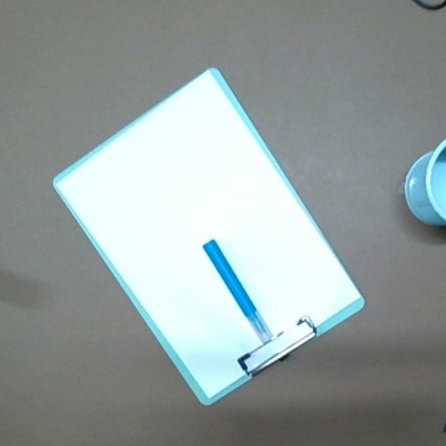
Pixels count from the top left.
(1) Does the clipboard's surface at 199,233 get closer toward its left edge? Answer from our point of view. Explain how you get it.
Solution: Normal (right, down, forward): [-0.14, -0.06, -0.99]
Result: nope
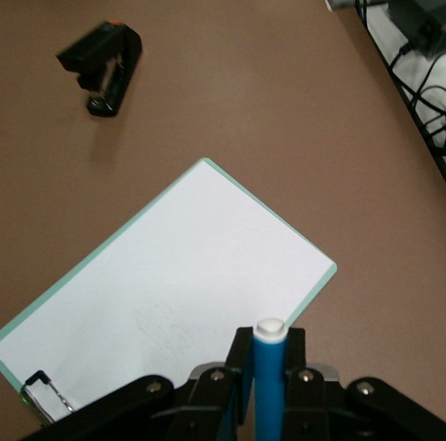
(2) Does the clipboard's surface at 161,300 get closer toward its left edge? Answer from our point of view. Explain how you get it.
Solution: Normal (right, down, forward): [-0.13, -0.41, -0.90]
Result: nope
